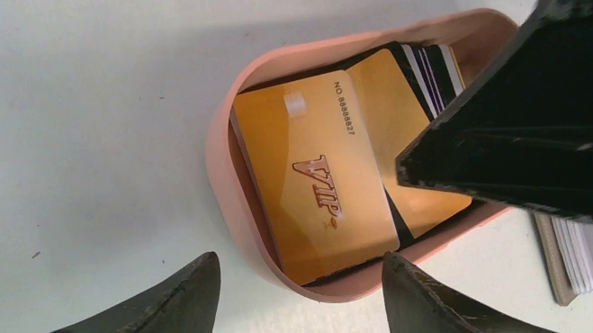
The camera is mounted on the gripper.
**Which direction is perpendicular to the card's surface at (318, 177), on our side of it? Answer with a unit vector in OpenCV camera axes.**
(0.13, -0.07, -0.99)

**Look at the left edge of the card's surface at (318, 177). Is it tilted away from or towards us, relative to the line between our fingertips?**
towards us

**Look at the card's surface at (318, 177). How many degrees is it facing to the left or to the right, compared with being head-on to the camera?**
to the right by 11 degrees

